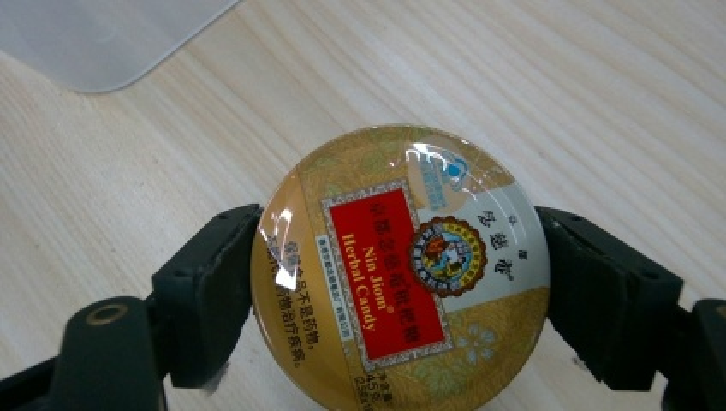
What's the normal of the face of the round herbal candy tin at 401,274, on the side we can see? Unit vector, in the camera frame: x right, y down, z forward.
[-0.01, -0.10, -0.99]
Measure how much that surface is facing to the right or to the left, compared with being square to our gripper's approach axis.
to the left by 1°
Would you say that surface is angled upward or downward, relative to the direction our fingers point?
upward
